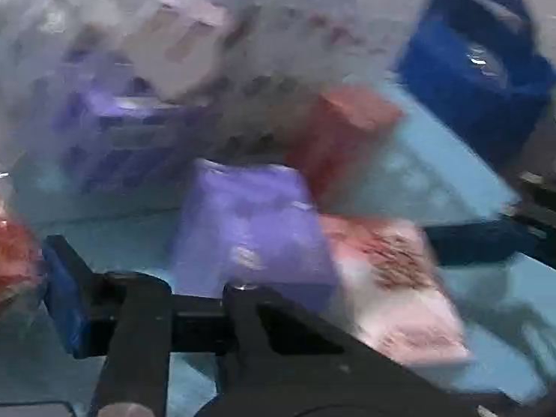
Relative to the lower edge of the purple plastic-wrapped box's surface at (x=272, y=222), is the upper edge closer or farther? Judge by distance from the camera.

farther

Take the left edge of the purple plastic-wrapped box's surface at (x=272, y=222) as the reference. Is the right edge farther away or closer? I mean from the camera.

farther away

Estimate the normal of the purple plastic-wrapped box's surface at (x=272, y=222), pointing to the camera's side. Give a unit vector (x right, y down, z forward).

[0.43, -0.64, -0.64]

